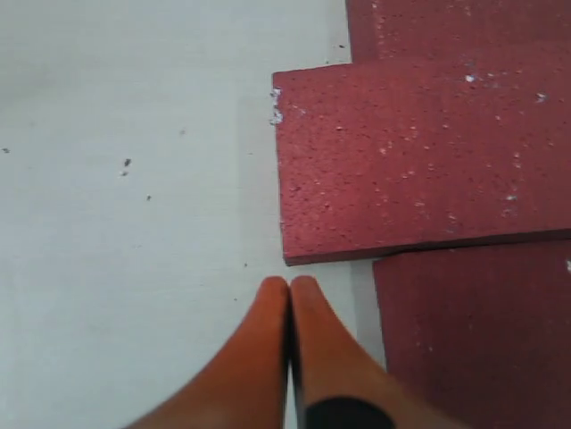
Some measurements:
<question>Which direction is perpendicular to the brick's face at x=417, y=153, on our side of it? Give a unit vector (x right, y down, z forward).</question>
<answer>[0.21, -0.22, -0.95]</answer>
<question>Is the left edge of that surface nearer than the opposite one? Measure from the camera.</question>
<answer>Yes.</answer>
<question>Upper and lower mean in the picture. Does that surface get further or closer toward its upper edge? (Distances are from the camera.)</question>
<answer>Further.</answer>
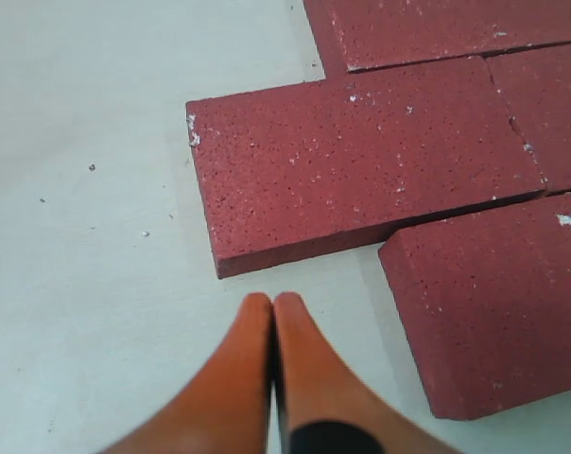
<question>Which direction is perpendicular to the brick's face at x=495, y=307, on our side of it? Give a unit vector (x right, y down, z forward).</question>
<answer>[0.09, -0.34, -0.94]</answer>
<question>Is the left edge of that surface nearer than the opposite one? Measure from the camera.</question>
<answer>Yes.</answer>
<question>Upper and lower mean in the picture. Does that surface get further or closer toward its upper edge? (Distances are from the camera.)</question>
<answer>Further.</answer>
